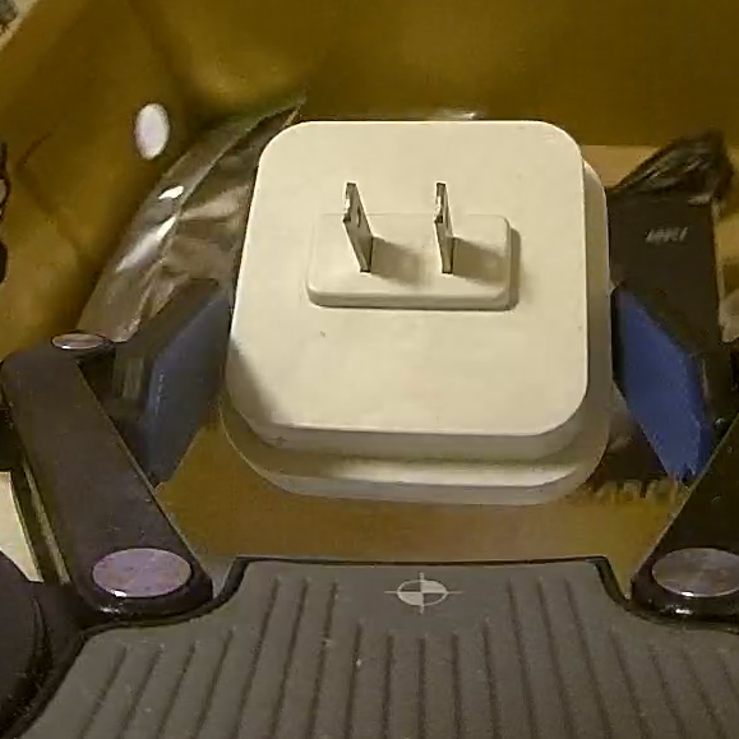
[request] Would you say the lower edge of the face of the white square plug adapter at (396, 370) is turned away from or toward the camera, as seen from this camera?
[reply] Toward
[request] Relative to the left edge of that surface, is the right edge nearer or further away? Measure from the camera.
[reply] Nearer
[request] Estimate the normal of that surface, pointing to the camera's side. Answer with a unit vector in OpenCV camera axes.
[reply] (-0.20, -0.41, -0.89)
